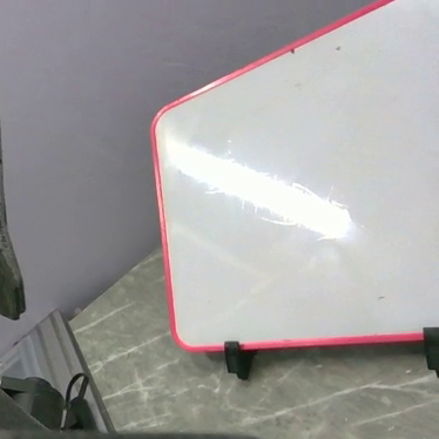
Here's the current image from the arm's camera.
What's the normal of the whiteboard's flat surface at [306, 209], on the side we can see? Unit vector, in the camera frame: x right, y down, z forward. x=-0.48, y=-0.15, z=-0.87
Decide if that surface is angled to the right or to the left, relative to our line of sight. to the left
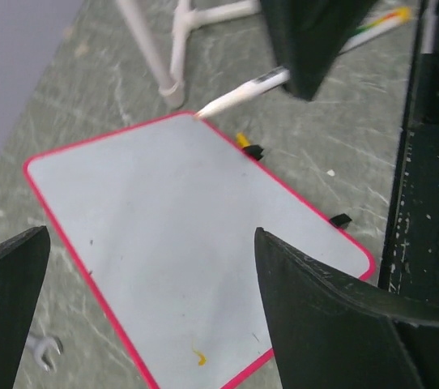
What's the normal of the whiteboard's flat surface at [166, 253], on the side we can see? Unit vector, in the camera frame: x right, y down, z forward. x=0.21, y=-0.71, z=-0.67
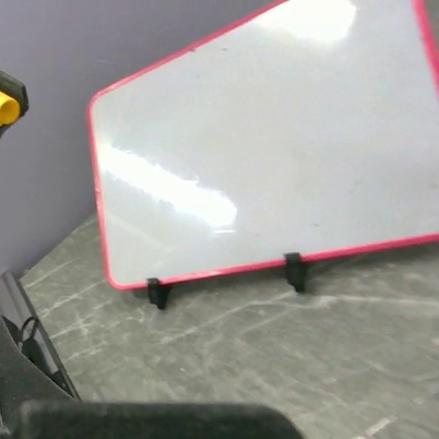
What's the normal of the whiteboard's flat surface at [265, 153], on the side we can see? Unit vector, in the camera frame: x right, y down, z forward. x=-0.35, y=-0.16, z=-0.92
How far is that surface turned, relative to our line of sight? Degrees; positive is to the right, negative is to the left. -17
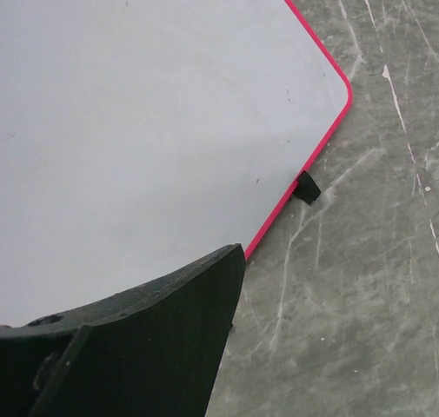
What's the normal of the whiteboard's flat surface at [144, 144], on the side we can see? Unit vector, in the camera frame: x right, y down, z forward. x=0.41, y=-0.01, z=-0.91
